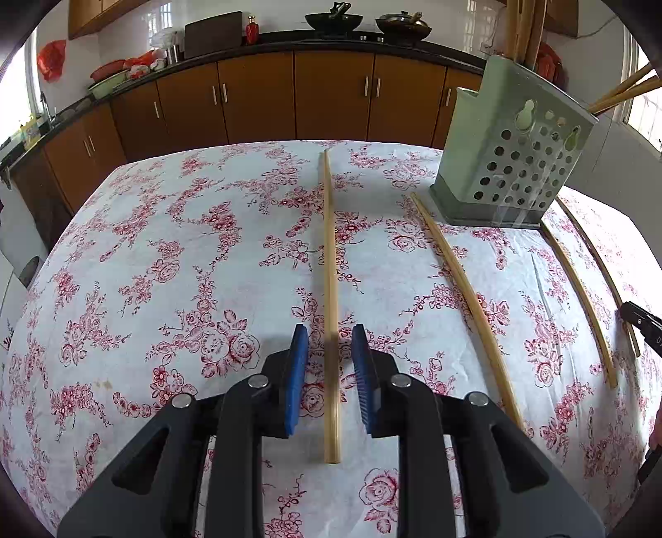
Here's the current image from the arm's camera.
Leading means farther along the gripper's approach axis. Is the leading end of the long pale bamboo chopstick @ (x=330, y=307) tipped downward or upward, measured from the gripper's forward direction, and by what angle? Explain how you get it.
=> Ends: upper (x=327, y=149); lower (x=333, y=463)
Axis, lower to upper (right, down, forward): x=-0.02, y=-0.79, z=0.62
Fingers: x=-0.01, y=-0.26, z=0.96
Result: 36 degrees upward
